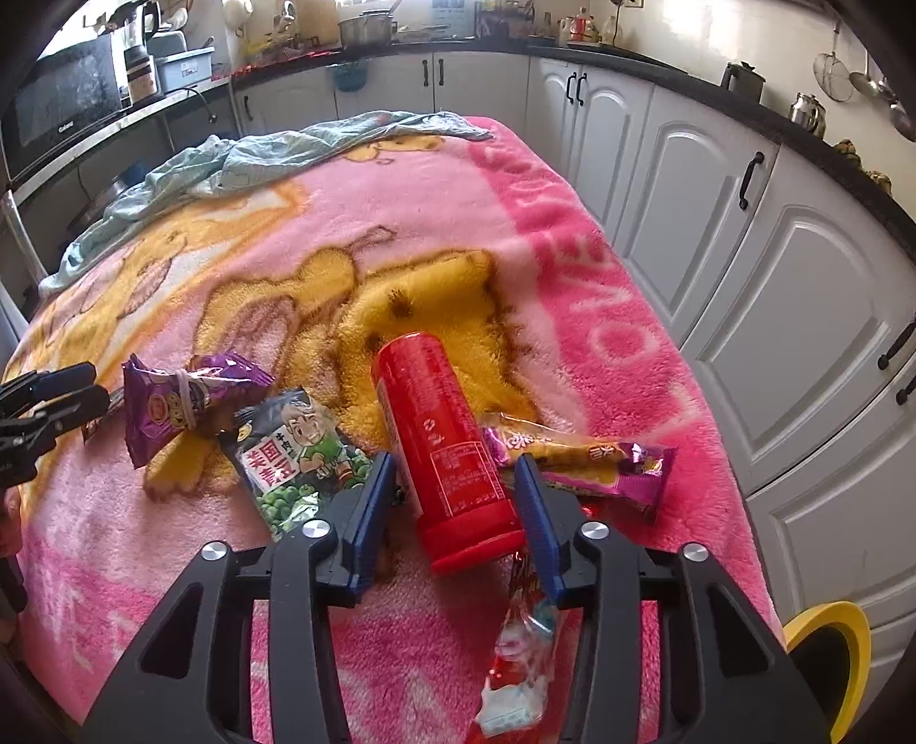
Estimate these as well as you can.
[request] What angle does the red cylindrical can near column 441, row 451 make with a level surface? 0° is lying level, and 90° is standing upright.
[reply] 0°
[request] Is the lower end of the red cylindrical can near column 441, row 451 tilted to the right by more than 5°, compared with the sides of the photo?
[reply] yes
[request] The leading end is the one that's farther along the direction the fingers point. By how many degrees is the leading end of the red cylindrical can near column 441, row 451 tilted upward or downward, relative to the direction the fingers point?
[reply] 40° upward
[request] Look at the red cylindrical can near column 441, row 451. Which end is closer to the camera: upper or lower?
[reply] the lower end
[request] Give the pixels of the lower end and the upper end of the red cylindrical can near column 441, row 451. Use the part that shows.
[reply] column 484, row 565 and column 401, row 336
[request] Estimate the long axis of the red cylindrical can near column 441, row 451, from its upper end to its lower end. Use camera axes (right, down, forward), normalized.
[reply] (0.33, 0.77, -0.55)
